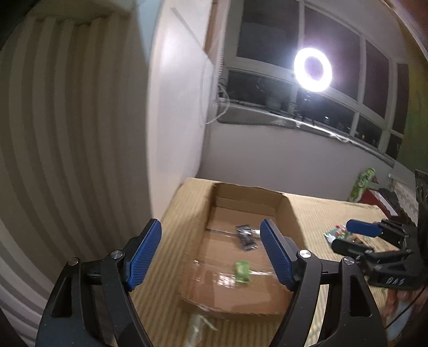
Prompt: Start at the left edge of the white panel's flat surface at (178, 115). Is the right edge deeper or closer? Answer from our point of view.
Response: deeper

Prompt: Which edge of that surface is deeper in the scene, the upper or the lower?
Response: lower

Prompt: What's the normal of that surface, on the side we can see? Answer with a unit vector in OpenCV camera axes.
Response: x=0.99, y=0.15, z=-0.01

